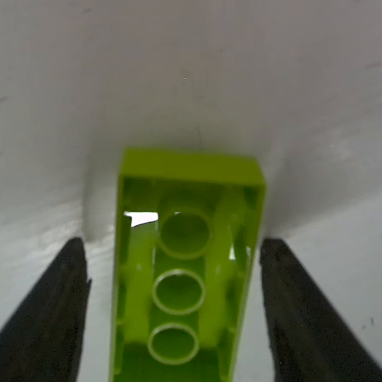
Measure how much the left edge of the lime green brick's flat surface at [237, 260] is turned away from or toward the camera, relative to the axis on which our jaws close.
0 degrees.
